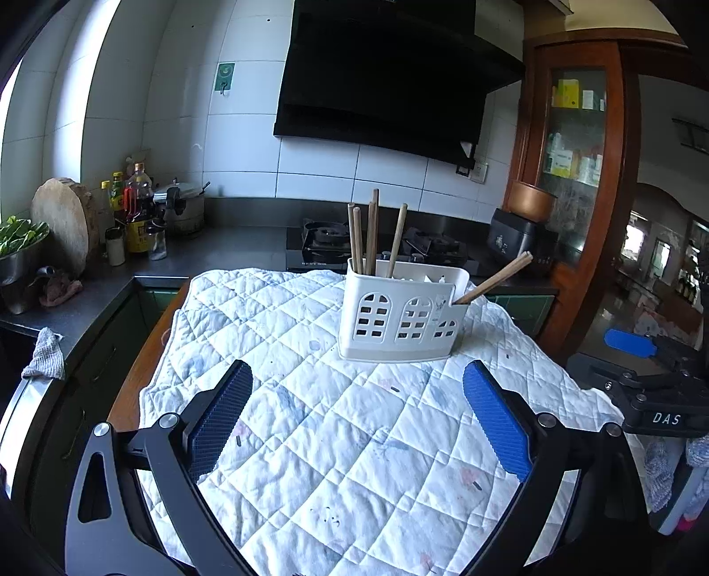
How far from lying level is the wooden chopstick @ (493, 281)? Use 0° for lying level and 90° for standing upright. 55°.
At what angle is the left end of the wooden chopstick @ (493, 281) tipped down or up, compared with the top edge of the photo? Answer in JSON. {"direction": "down", "degrees": 34}
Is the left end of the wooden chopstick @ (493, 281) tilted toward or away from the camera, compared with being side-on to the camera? Away.
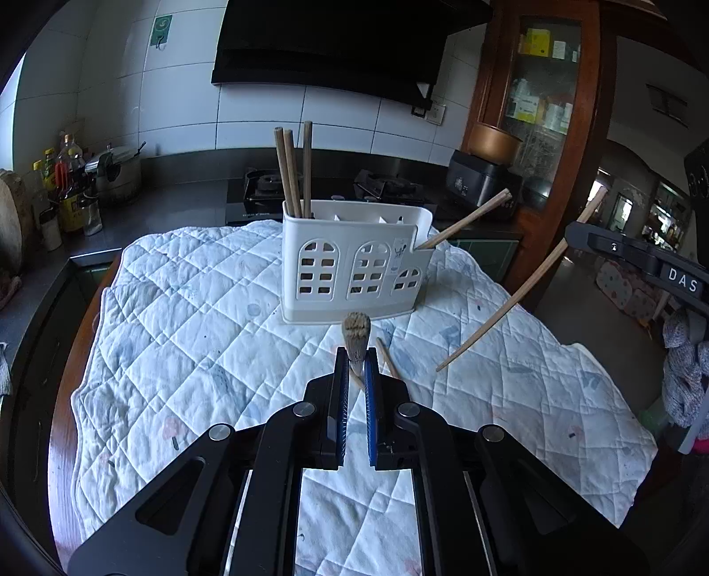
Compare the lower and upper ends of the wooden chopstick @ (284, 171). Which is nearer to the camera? The upper end.
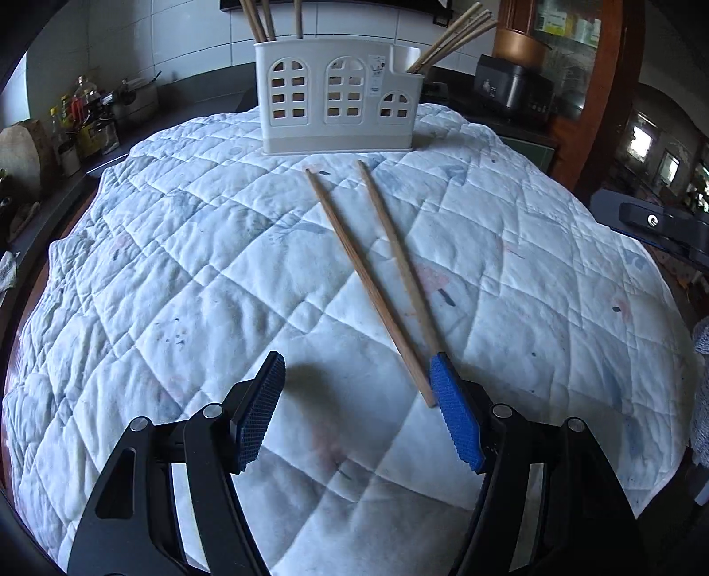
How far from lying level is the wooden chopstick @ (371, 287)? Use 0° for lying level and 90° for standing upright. 0°.
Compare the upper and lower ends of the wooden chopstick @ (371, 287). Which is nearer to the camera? The lower end.
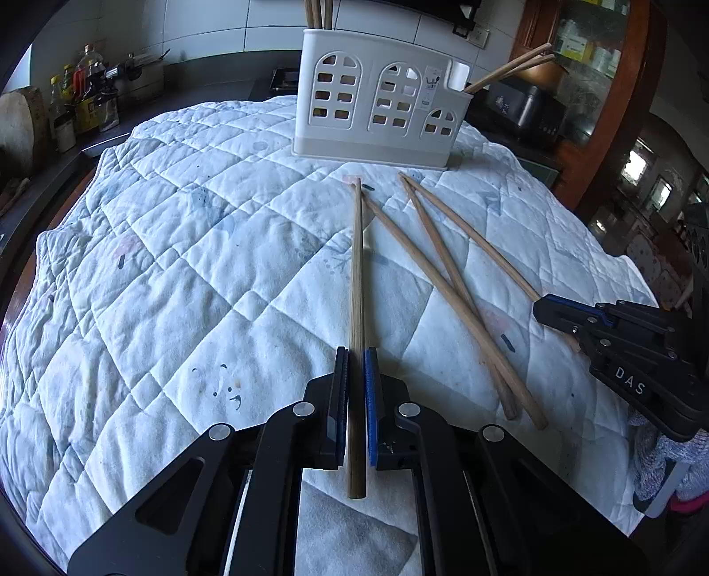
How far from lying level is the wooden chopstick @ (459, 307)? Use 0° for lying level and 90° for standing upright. 1°.
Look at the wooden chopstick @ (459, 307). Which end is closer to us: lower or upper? The lower end.
